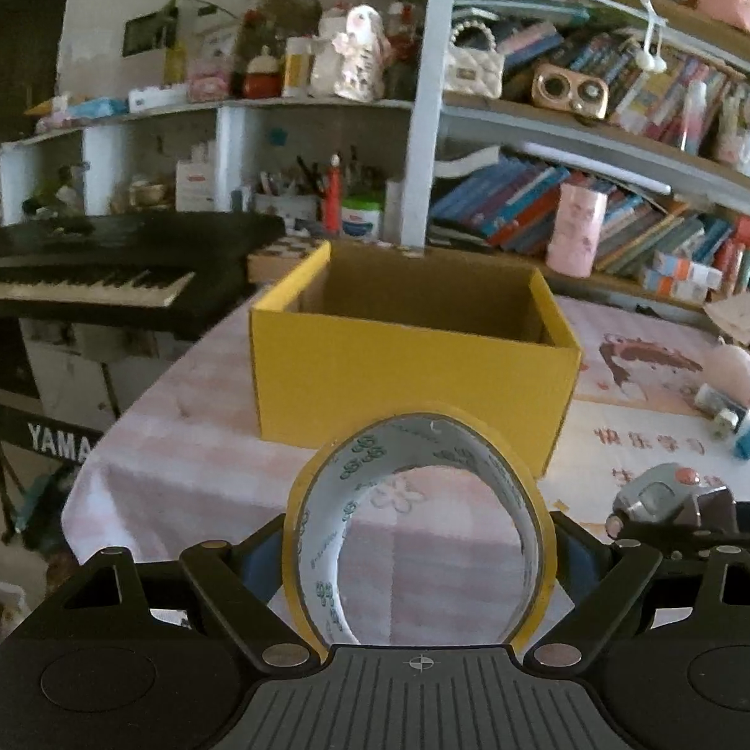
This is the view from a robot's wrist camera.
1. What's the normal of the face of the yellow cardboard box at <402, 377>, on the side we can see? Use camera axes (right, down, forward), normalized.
(-0.16, 0.49, -0.86)
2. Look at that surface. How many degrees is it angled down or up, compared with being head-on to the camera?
30° down
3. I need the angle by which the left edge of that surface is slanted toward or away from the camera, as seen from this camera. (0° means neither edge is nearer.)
7° away
